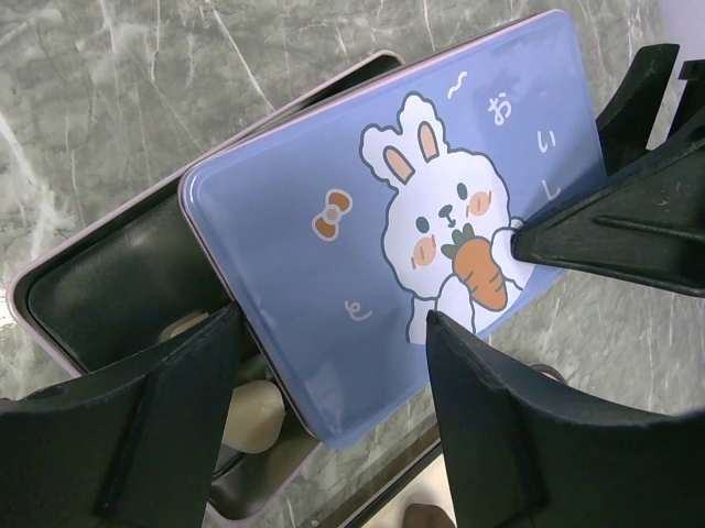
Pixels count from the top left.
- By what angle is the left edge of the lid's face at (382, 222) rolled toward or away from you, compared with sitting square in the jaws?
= 27° toward.
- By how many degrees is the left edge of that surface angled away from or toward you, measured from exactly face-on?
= 31° toward.
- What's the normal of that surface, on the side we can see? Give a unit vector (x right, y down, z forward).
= [0.45, 0.06, -0.89]
